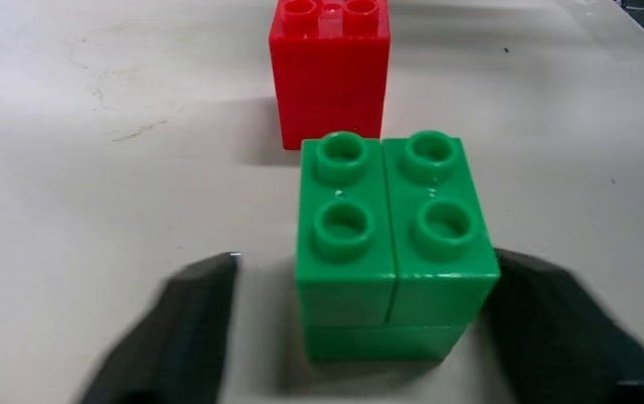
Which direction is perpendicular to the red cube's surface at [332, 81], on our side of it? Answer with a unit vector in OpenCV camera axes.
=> x=-0.02, y=0.70, z=-0.72
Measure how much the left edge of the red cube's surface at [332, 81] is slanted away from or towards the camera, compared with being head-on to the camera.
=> 0 degrees
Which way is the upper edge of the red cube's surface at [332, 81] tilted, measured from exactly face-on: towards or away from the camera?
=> Towards the camera
